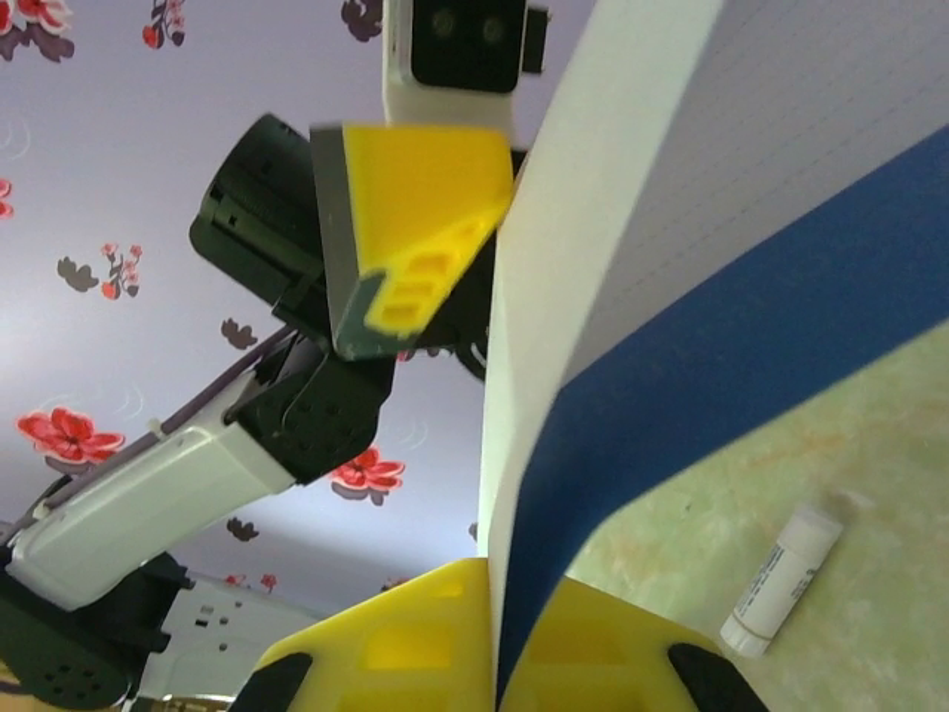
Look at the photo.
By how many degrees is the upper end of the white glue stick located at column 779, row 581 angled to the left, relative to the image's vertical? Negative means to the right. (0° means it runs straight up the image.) -33
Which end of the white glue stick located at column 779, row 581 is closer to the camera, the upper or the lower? upper
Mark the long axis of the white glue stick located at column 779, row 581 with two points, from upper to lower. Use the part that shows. column 824, row 513 and column 734, row 650
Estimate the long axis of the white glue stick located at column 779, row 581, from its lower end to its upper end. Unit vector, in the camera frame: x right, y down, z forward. [0.42, -0.89, -0.20]
